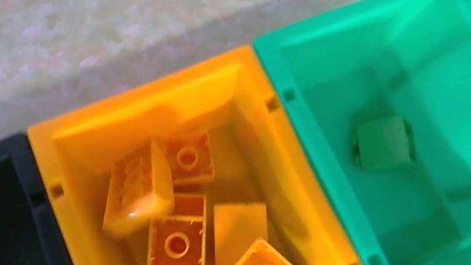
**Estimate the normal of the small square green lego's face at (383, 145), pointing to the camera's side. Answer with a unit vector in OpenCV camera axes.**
x=-0.63, y=-0.12, z=-0.77

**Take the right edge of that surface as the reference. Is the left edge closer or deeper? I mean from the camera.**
deeper

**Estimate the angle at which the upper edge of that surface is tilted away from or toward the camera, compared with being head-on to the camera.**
away by 6 degrees

